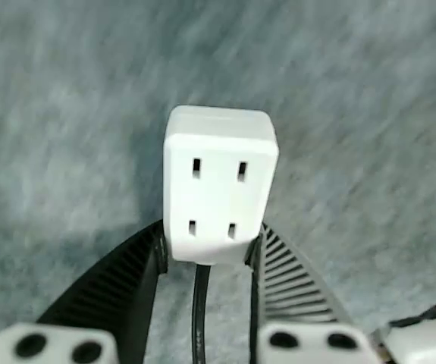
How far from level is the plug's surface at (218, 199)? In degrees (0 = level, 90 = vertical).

12°.

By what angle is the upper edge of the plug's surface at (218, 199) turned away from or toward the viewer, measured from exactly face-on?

43° toward the viewer.

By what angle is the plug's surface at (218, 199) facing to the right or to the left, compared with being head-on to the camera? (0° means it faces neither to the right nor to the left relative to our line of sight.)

1° to the right.

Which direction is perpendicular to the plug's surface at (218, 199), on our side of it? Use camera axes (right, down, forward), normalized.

(0.01, 0.65, -0.76)

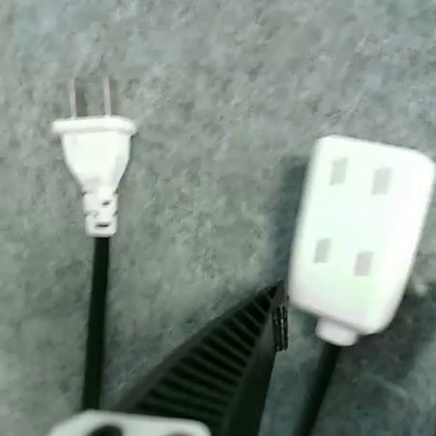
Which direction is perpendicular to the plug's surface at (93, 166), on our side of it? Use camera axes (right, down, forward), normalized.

(-0.22, 0.08, -0.97)

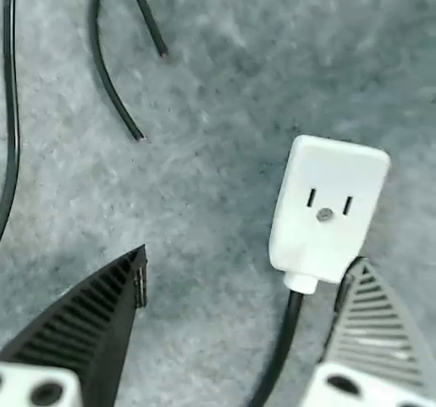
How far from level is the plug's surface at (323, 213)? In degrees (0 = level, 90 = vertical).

9°.

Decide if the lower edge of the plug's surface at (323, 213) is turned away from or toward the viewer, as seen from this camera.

Away from the viewer.

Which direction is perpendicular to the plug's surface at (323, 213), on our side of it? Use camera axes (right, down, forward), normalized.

(-0.16, 0.18, -0.97)

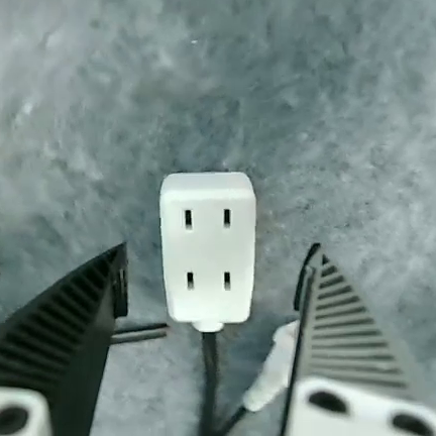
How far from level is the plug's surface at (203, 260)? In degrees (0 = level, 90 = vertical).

2°.

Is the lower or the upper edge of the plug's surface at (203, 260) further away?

The lower edge.

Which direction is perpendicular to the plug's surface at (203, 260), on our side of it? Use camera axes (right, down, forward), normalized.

(0.03, 0.36, -0.93)

